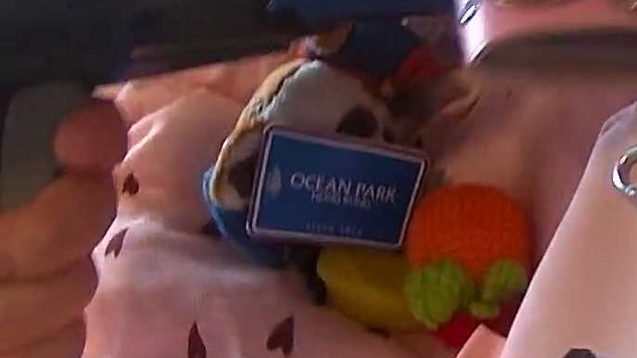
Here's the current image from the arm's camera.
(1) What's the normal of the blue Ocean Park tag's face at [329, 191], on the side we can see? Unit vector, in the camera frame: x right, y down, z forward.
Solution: x=0.07, y=0.14, z=-0.99
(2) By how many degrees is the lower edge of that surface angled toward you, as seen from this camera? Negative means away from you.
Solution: -9
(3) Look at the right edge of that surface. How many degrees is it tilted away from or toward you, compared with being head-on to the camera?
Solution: Away from me by 5 deg
